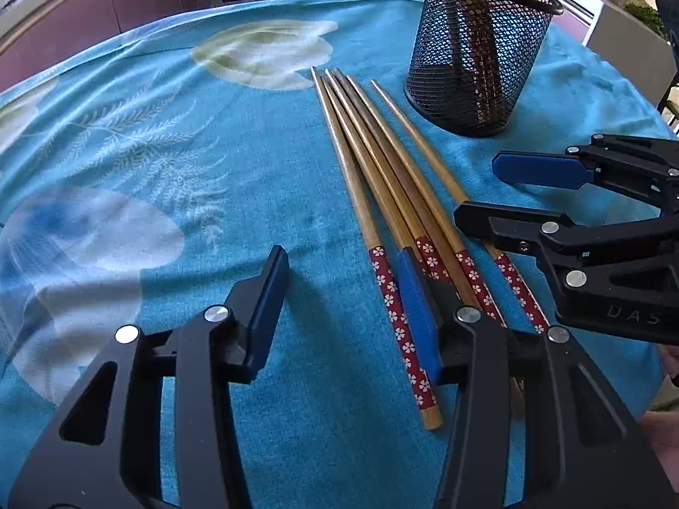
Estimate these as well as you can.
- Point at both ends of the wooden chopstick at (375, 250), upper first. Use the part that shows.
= (313, 67) and (434, 429)
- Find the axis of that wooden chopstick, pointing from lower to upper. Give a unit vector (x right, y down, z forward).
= [-0.23, -0.88, 0.40]
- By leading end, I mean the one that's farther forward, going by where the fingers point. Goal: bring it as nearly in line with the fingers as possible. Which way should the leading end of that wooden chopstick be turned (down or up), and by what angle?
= turn it 36 degrees down
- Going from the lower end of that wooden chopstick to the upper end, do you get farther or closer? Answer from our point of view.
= farther
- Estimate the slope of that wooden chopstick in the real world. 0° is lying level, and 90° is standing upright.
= 0 degrees
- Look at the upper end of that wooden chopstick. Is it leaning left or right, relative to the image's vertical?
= left
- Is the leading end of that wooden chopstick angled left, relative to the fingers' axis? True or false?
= true
